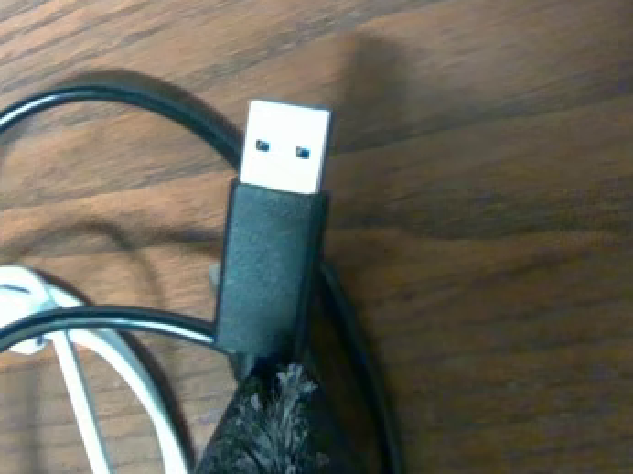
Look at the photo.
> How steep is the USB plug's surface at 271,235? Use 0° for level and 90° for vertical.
16°
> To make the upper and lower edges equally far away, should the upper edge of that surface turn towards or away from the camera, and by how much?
Turn it away from the camera by 7°
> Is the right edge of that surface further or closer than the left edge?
Closer
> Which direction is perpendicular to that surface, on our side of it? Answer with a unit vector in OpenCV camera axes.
(-0.12, 0.13, -0.98)
